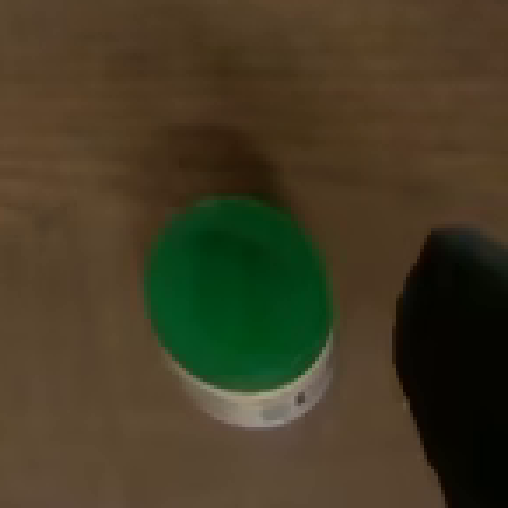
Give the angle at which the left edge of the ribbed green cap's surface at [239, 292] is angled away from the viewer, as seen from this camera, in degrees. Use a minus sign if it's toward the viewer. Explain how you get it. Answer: Normal (right, down, forward): [0.00, -0.30, -0.95]
Result: 1
